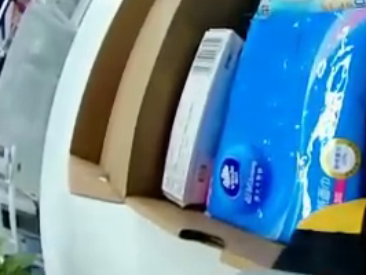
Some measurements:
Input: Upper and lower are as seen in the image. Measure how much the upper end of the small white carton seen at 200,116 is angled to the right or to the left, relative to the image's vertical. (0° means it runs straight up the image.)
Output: Right by 13°.
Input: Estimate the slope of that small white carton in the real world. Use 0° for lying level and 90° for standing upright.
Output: 2°.
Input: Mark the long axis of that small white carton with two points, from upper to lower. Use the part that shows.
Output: 226,28 and 184,207
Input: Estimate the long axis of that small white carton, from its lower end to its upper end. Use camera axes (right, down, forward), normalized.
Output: (0.25, -0.97, 0.02)
